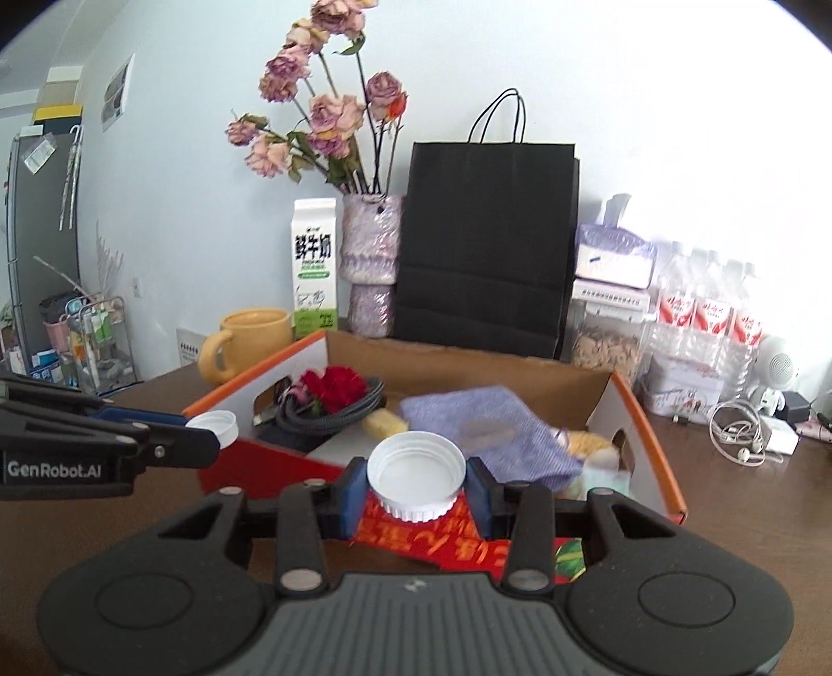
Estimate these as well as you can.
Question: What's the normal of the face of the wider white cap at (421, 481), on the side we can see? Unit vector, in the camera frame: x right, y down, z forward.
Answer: (-0.09, -0.84, -0.53)

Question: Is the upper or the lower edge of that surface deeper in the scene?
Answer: The upper edge

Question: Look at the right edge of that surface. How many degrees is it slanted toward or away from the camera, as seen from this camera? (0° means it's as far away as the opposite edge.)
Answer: 5 degrees toward the camera

